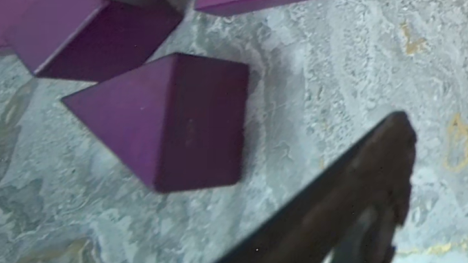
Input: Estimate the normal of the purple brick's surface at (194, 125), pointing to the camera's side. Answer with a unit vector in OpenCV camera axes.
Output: x=0.70, y=-0.19, z=-0.69
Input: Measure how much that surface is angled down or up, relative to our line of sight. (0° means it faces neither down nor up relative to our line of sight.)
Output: 14 deg up
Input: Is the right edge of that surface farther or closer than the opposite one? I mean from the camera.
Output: farther
